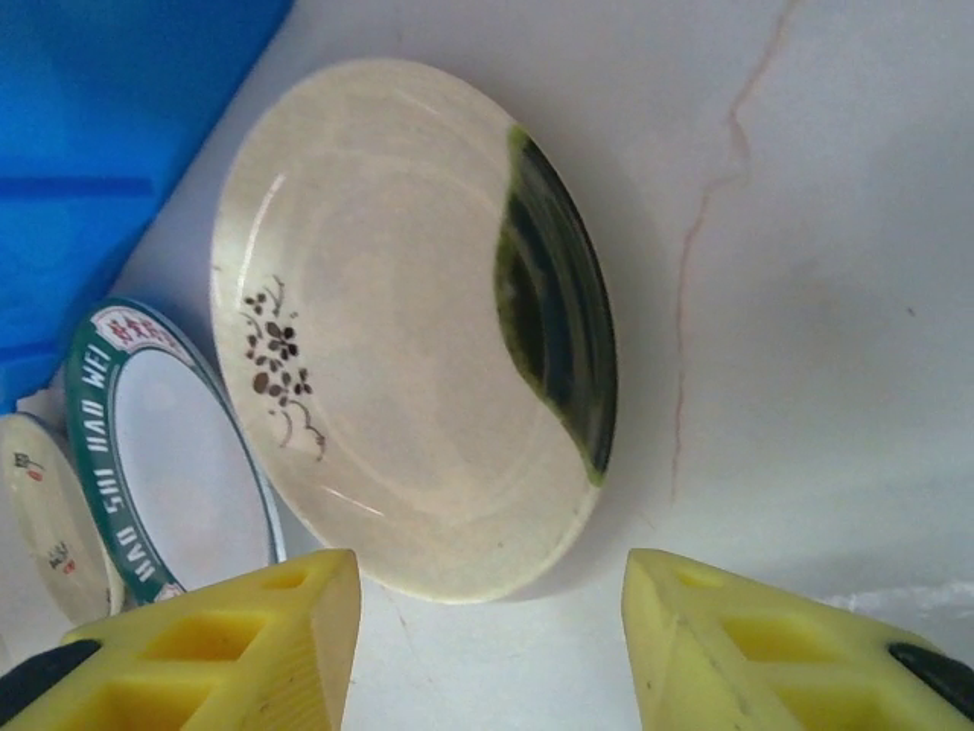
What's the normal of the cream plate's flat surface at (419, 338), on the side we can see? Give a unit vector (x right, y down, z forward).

(-0.56, 0.22, -0.80)

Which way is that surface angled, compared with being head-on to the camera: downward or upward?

downward

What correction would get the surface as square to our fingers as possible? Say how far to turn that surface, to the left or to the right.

turn it to the right by 34°

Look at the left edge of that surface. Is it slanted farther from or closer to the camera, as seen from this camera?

farther from the camera

